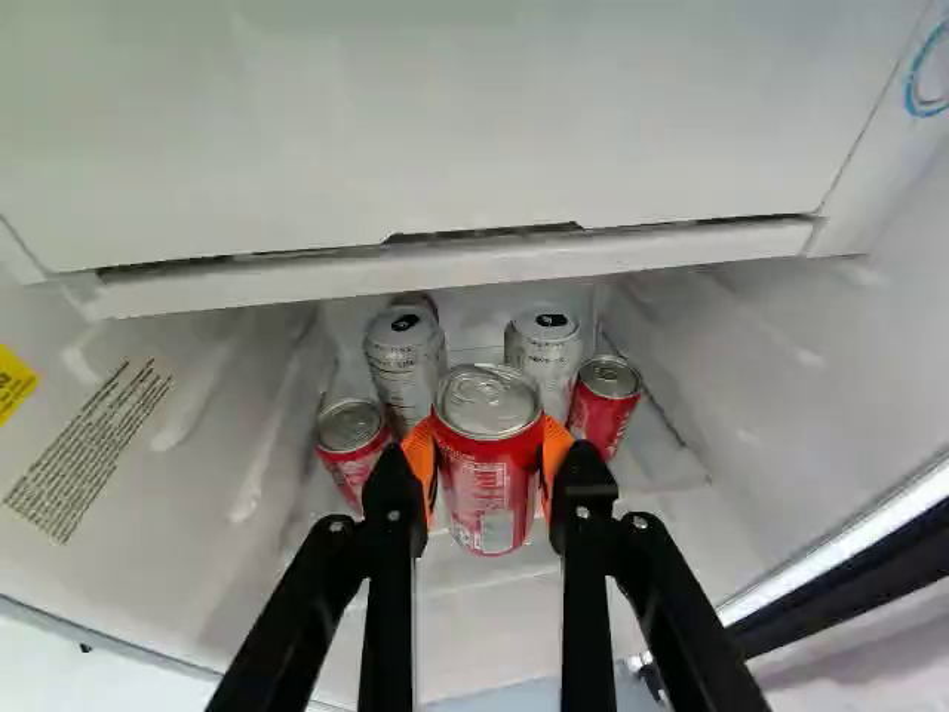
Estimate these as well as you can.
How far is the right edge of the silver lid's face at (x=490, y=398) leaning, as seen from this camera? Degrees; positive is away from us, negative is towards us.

5

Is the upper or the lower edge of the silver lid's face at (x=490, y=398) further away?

the upper edge

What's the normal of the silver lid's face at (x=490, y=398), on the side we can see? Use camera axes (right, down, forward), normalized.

x=0.03, y=-0.76, z=-0.65

